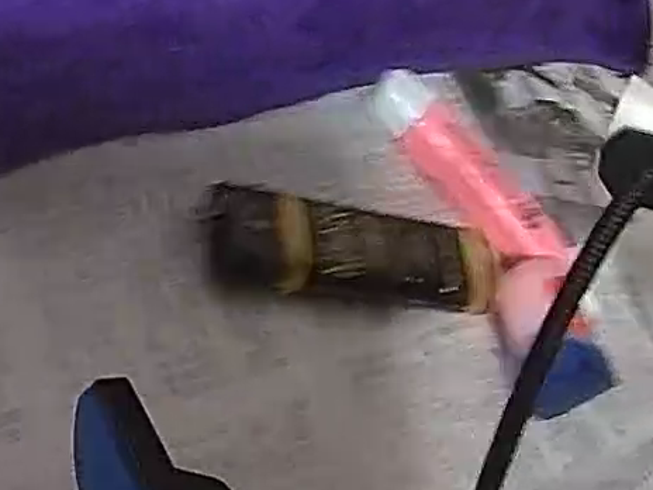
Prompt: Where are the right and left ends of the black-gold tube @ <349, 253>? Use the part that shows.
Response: <497, 278> and <200, 229>

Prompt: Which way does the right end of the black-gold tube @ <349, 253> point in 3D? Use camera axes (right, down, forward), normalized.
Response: (0.83, 0.14, 0.54)

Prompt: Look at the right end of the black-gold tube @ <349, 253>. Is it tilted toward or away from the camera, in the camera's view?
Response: away from the camera

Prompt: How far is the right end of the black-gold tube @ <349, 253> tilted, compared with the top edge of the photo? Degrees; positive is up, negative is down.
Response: -9

